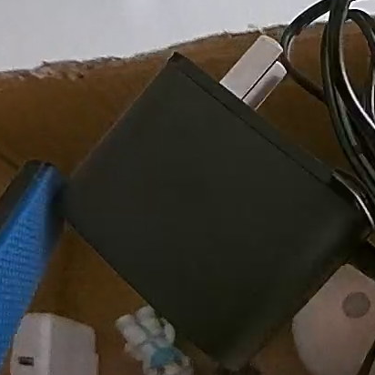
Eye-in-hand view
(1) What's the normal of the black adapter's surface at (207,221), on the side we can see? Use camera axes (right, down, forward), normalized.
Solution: [-0.33, -0.05, -0.94]
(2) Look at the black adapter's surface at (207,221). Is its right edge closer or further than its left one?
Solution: Closer
